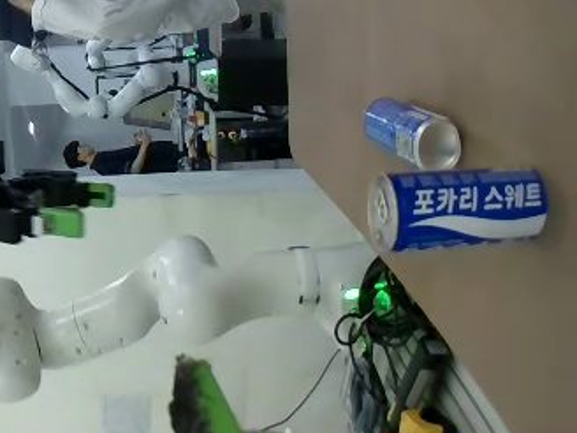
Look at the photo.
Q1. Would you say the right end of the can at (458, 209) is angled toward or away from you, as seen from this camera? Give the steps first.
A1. Ends: right (547, 204); left (368, 215)
Axis, left to right (right, down, forward): x=0.97, y=-0.05, z=0.22
Result: away from me

